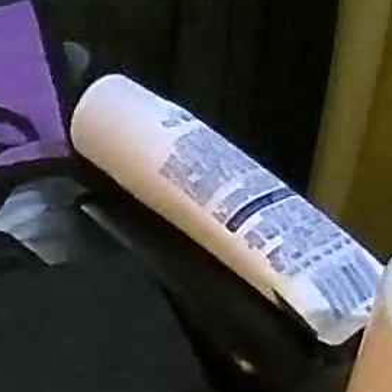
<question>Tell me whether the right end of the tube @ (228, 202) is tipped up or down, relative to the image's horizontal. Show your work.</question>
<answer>Ends: right (369, 315); left (78, 98)
Result: down</answer>
